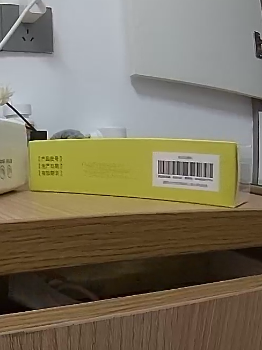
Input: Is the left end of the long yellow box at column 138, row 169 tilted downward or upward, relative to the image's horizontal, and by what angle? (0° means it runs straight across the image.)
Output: Upward by 3°.
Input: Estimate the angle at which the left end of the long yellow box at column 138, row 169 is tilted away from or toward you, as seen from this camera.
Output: Away from me by 28°.
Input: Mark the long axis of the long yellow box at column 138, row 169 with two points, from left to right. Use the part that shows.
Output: column 29, row 166 and column 247, row 177
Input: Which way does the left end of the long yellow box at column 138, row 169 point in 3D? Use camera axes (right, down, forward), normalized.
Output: [-0.89, -0.04, 0.45]
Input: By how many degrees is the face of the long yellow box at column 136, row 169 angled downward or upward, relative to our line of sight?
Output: 0°.
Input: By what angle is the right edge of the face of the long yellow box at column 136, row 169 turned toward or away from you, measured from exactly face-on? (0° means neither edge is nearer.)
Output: Toward me by 26°.
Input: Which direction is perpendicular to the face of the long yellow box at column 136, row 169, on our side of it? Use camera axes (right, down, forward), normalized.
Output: [-0.45, 0.01, -0.89]
